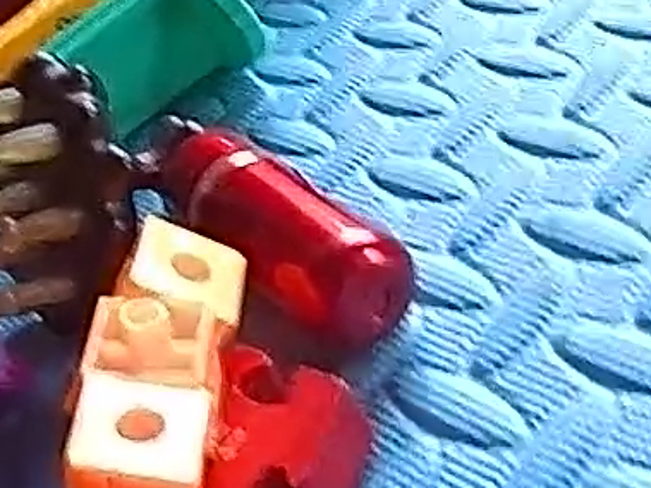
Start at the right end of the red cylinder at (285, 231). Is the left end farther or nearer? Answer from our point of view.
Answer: Farther
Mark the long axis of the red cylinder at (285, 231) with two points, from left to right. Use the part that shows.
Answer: (176, 139) and (395, 323)
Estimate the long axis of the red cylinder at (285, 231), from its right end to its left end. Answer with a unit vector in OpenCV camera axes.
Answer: x=-0.59, y=-0.49, z=0.64
